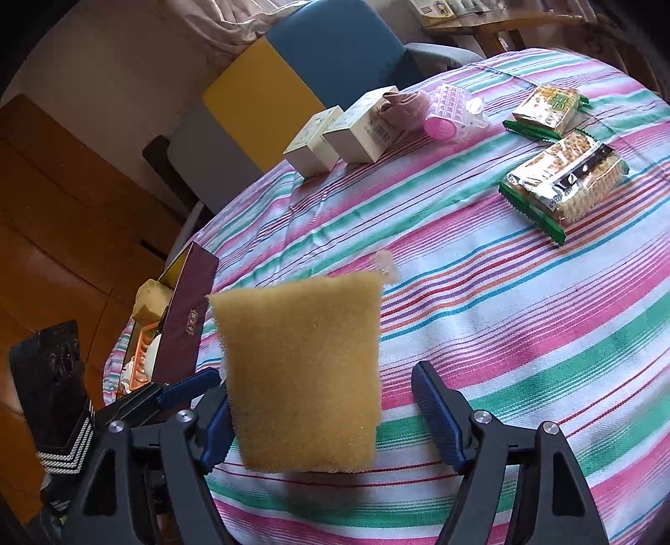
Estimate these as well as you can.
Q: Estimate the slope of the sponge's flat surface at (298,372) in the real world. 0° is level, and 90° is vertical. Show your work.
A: Normal (right, down, forward): [0.02, -0.09, -1.00]
Up: [-0.57, -0.54, -0.62]
Result: 49 deg
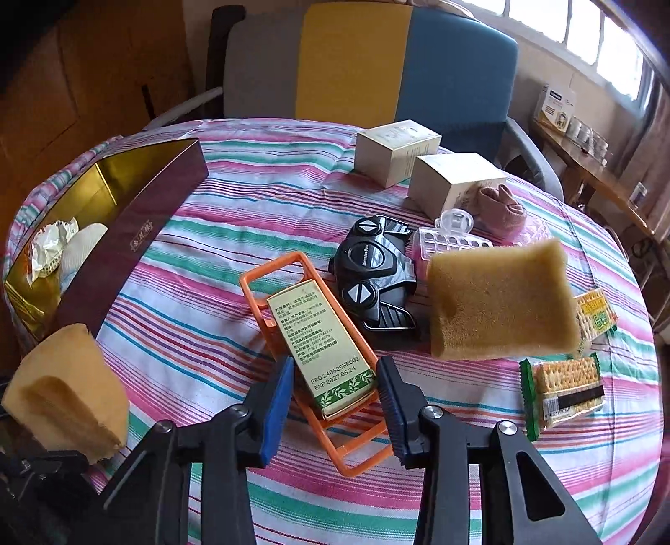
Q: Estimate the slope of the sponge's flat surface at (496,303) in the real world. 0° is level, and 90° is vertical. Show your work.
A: Normal (right, down, forward): [-0.45, -0.32, -0.83]
Up: [0.03, -0.63, -0.78]
Result: 33 deg
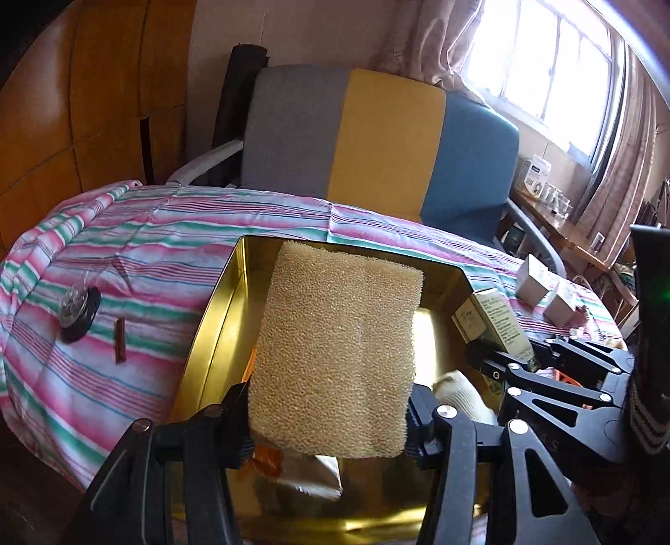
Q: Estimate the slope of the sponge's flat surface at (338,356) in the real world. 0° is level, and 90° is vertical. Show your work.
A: Normal (right, down, forward): [0.15, -0.50, -0.85]
Up: [0.15, -0.75, -0.64]
Result: 19 deg
